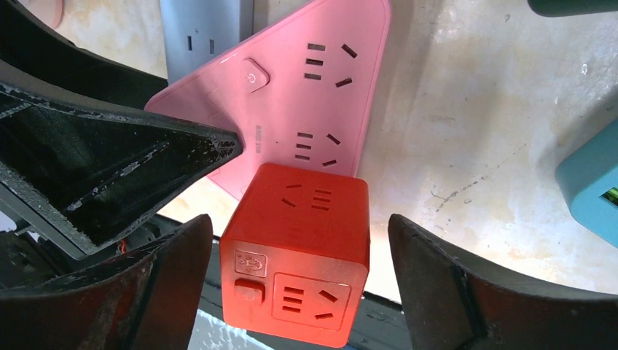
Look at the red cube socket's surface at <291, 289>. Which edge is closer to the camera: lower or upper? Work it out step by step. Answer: Normal (right, down, forward): x=-0.15, y=0.40, z=-0.90
Result: upper
